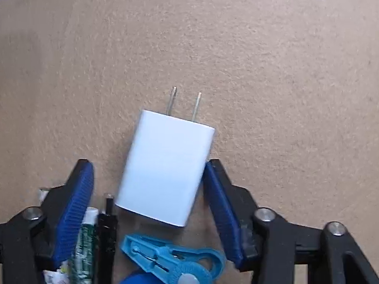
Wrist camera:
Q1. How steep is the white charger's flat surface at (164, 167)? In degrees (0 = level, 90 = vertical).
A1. 2 deg

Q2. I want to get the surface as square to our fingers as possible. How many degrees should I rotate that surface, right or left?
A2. turn it right by 13 deg

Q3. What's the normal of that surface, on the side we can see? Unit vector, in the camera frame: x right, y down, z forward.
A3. [-0.03, -0.11, -0.99]

